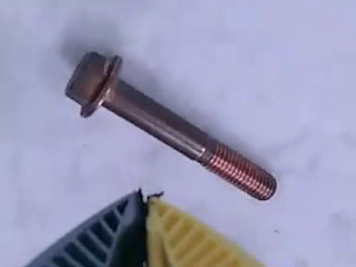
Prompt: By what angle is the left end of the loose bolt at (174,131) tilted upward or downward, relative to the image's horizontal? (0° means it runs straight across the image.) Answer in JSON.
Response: {"direction": "up", "degrees": 31}

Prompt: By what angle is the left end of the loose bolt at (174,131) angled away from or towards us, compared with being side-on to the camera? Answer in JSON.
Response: {"direction": "towards", "degrees": 19}

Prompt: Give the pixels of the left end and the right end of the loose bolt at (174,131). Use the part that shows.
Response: (73,70) and (275,192)

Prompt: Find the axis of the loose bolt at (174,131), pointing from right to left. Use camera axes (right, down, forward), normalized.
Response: [-0.81, -0.49, -0.32]

